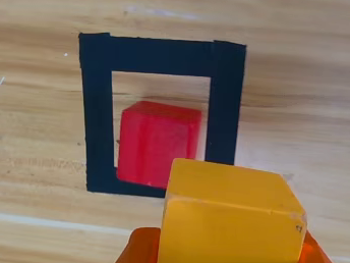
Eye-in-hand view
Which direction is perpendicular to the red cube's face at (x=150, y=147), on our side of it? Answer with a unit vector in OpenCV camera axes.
[-0.26, 0.21, -0.94]
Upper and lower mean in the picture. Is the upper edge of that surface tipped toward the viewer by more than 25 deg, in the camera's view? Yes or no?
no
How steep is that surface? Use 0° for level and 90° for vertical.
3 deg
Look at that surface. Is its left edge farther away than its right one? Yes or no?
yes
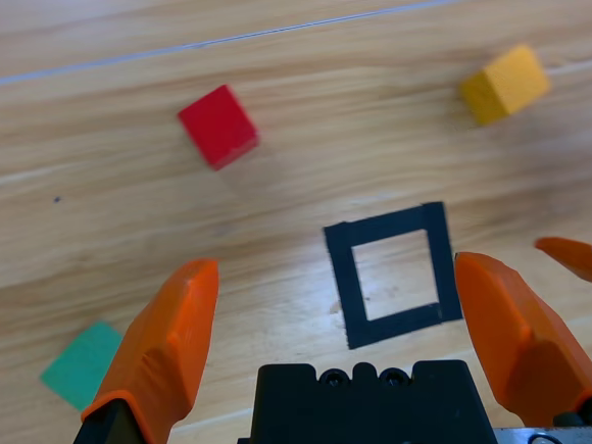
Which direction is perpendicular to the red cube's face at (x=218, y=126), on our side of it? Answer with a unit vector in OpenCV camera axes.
[0.06, 0.02, -1.00]
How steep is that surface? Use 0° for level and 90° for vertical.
1 deg
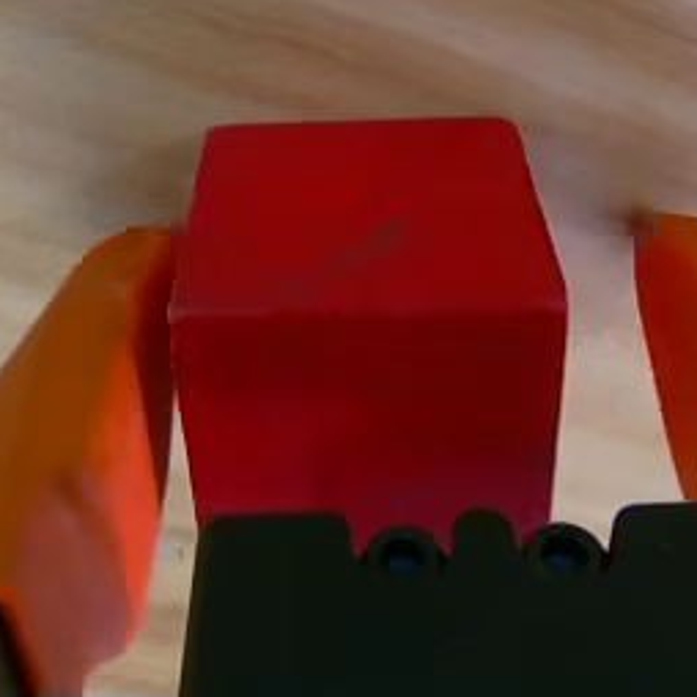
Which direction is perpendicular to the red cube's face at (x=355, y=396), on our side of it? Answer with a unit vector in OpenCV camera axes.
[-0.02, 0.58, -0.81]
